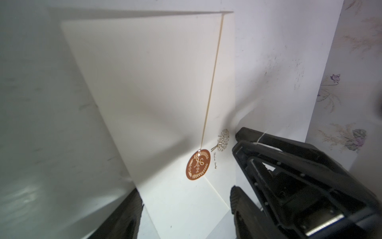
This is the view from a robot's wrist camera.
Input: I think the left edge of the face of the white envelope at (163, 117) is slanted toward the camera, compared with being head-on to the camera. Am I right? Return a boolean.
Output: True
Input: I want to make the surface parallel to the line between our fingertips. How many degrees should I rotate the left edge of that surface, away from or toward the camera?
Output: Turn it 35 degrees away from the camera
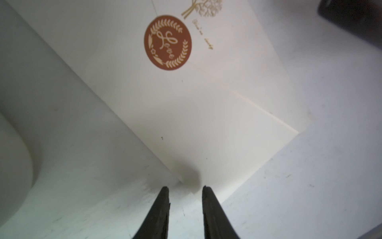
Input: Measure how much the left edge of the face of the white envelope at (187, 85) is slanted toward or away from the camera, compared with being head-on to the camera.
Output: 5 degrees toward
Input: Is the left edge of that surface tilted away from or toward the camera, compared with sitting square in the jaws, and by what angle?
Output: 6 degrees toward
